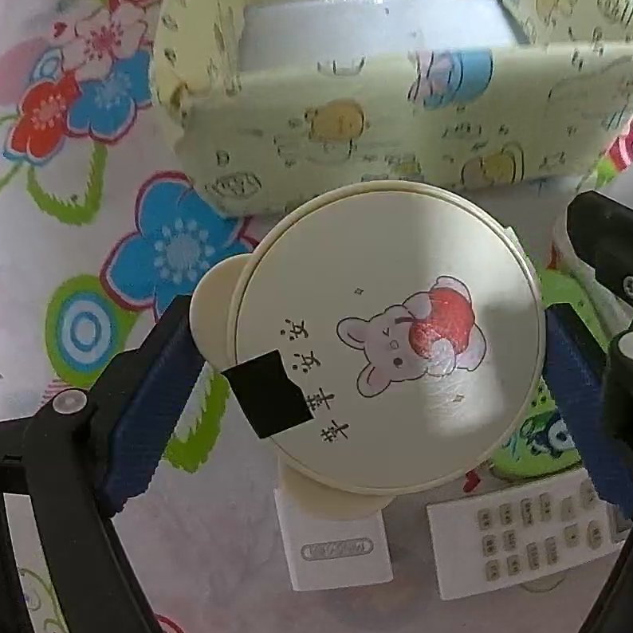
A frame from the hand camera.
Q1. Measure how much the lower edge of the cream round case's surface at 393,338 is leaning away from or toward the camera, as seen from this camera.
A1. 3° away

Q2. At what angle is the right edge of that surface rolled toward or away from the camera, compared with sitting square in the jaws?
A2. 6° away

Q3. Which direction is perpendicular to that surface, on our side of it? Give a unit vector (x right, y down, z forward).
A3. [0.01, 0.01, -1.00]

